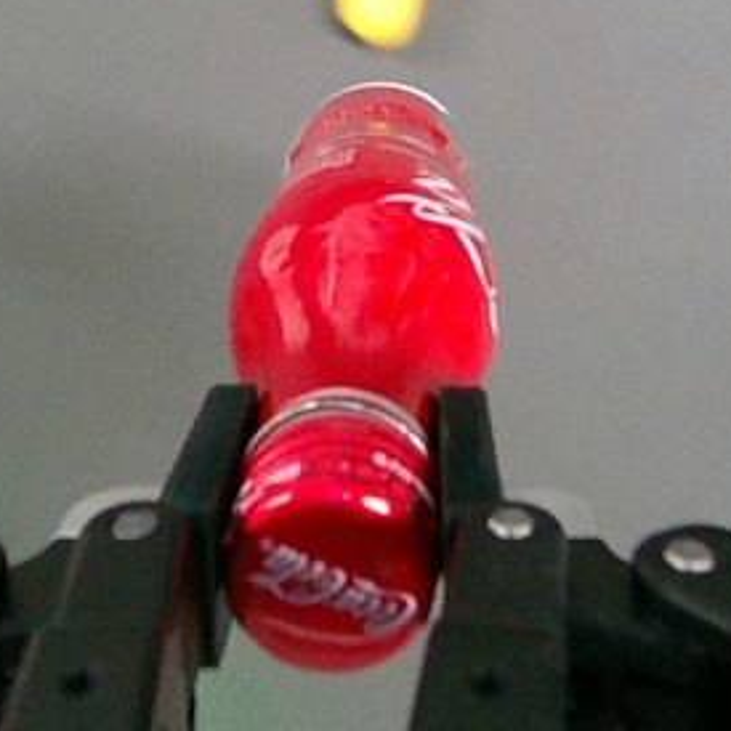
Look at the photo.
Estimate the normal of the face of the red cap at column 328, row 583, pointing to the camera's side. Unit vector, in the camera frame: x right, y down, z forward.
[-0.03, 0.40, -0.91]
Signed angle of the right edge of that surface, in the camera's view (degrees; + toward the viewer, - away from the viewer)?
4
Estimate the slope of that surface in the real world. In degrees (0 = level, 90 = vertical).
2 degrees
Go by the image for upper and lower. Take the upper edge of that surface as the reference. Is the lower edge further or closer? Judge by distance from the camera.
further
